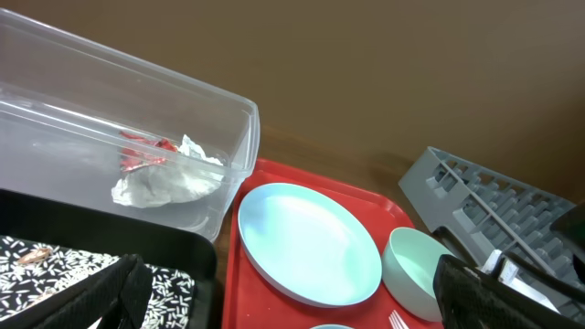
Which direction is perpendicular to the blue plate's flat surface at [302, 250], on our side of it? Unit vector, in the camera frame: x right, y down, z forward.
(0.39, -0.80, -0.46)
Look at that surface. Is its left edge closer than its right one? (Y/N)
Y
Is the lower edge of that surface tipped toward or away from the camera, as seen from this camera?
toward
